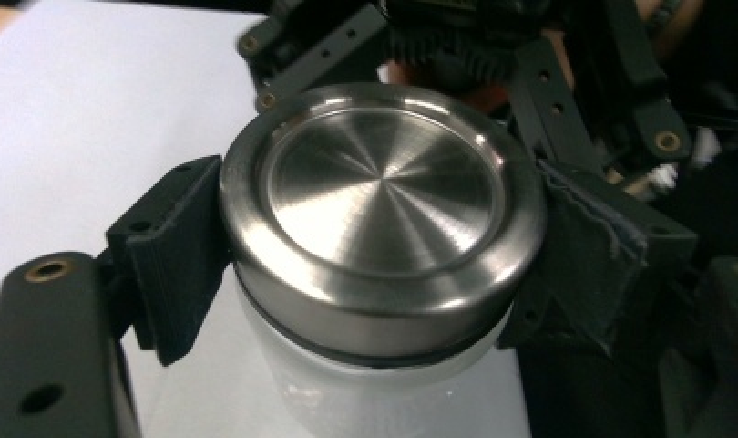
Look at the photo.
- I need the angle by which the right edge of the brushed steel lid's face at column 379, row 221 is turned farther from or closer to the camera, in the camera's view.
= 5 deg farther
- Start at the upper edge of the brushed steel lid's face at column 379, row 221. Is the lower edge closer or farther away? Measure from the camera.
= closer
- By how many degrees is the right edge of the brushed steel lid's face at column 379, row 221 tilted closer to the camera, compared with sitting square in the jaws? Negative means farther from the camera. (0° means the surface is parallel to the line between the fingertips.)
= -1
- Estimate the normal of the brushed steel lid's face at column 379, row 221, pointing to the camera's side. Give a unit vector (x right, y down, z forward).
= [0.05, -0.56, -0.82]
